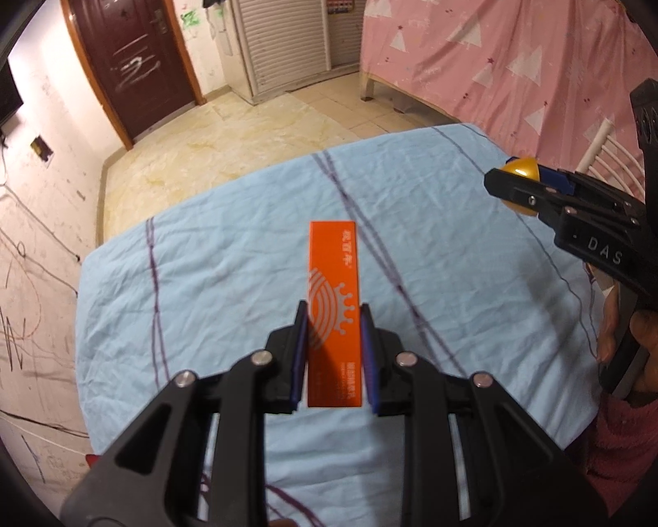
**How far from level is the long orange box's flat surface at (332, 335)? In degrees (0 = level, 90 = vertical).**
5 degrees

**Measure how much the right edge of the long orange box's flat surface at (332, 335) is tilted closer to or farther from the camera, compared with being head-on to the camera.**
Farther by 2 degrees

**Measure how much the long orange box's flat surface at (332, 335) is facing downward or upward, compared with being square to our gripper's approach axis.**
Up by 42 degrees

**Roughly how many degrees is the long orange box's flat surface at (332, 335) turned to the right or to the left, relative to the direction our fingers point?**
Right by 1 degree

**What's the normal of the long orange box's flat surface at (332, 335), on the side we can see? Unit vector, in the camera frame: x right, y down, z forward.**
[0.02, -0.40, -0.91]

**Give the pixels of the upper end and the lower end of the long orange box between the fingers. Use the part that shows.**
(332, 220) and (333, 407)

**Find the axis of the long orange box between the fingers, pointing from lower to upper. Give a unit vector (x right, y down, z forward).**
[0.00, -0.92, 0.40]

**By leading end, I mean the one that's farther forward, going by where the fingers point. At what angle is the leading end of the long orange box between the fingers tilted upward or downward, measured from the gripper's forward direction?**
Up by 49 degrees

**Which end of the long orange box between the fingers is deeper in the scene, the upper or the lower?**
Upper

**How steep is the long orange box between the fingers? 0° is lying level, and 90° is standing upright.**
3 degrees

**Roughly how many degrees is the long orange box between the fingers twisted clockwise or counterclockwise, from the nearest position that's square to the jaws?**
0 degrees

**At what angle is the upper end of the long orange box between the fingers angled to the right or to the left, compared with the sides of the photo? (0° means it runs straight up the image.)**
0 degrees

